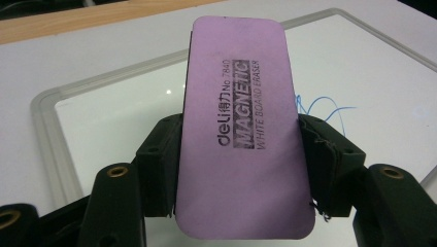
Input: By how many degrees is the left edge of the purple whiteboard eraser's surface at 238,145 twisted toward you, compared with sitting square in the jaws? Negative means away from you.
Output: 3
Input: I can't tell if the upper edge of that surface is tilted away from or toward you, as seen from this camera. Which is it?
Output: away
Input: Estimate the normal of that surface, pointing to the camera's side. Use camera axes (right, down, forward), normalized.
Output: [0.06, -0.41, -0.91]
